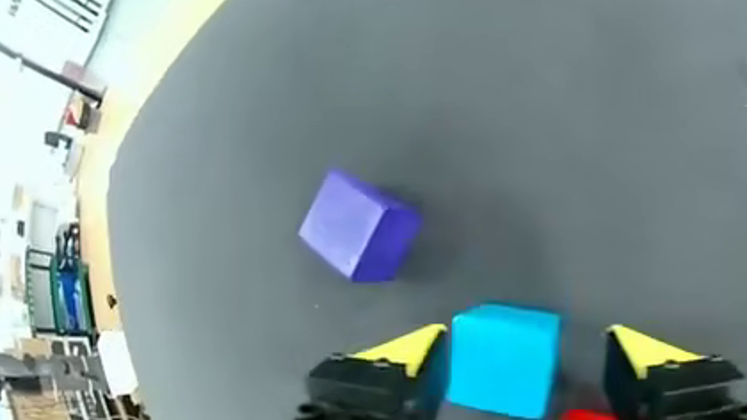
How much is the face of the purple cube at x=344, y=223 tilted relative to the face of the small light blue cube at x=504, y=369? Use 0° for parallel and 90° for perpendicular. 3°
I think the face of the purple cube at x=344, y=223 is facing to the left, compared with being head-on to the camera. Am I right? yes
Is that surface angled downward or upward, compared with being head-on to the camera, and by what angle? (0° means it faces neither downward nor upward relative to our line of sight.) up by 9°
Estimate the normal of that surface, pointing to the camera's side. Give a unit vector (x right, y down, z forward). (-0.52, -0.16, -0.84)
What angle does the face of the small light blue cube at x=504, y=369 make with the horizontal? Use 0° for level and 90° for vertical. 3°
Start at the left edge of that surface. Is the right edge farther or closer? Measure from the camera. closer
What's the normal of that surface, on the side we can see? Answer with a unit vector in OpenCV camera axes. (-0.48, -0.13, -0.87)
